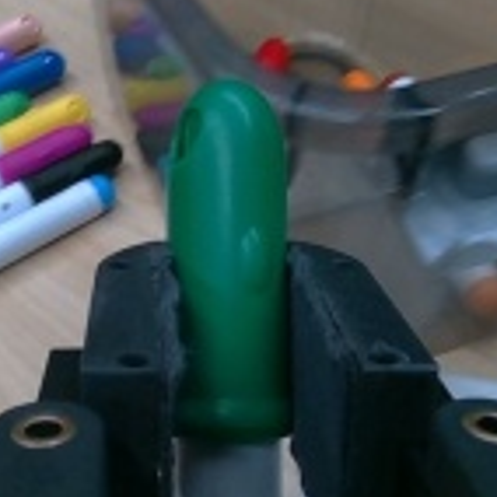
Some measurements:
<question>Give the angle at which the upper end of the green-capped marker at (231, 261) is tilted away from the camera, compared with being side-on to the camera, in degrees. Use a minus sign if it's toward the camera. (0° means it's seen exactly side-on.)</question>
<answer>13</answer>
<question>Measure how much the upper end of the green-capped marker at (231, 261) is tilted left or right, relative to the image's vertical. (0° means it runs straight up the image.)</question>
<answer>0 degrees</answer>
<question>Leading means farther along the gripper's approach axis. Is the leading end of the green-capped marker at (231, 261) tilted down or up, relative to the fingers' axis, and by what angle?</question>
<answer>up by 59 degrees</answer>
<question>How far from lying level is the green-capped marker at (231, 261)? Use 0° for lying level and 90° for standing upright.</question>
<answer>30 degrees</answer>
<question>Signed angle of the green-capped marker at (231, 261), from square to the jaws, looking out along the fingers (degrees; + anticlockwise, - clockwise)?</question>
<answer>-1</answer>
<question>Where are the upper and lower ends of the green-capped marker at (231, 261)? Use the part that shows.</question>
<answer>(231, 81) and (230, 442)</answer>
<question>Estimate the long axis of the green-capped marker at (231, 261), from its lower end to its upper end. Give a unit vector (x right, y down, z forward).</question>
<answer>x=0.00, y=-0.97, z=0.23</answer>
